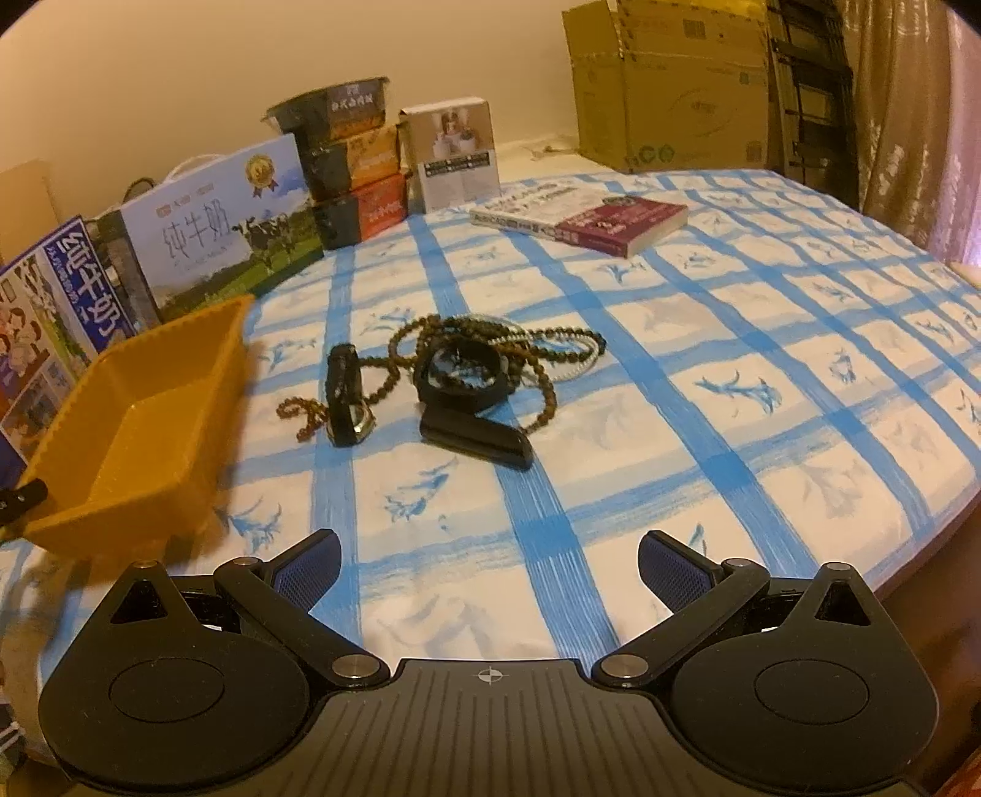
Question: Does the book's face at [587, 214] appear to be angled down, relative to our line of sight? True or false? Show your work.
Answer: Normal (right, down, forward): [-0.13, -0.76, -0.64]
Result: false

